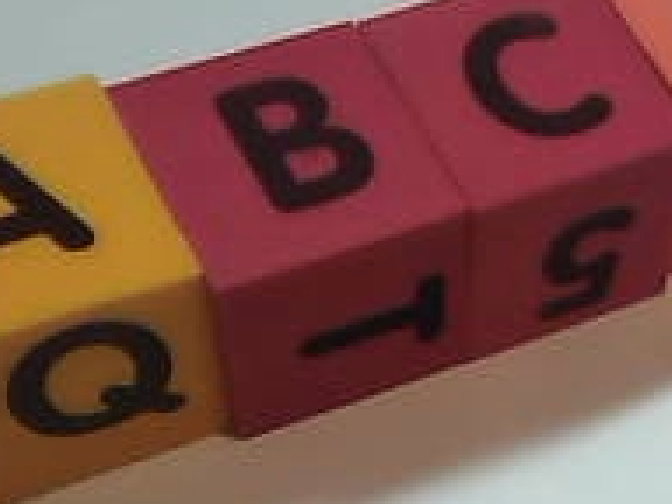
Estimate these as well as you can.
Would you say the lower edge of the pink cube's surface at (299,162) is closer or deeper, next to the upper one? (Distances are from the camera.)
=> Closer.
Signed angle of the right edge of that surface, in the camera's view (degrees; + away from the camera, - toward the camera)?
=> -3
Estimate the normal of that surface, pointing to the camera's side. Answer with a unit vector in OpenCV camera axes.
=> (-0.03, -0.61, -0.79)
